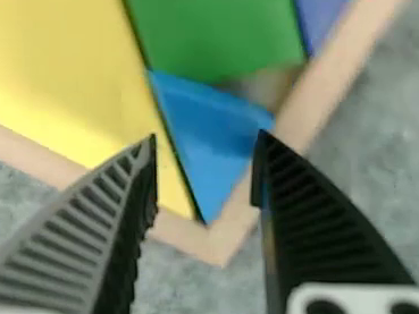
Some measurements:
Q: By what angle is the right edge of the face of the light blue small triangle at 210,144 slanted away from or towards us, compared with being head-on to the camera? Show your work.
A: Normal (right, down, forward): [0.04, 0.47, -0.88]
Result: Away by 3°
